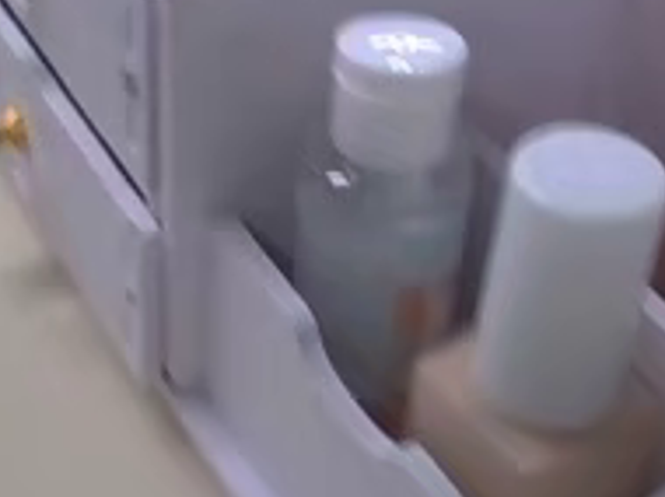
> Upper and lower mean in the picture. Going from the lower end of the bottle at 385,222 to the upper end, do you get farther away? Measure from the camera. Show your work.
Ends: upper 403,14; lower 366,429
Axis, lower to upper (right, down, forward): x=0.06, y=-0.83, z=-0.55
Result: No
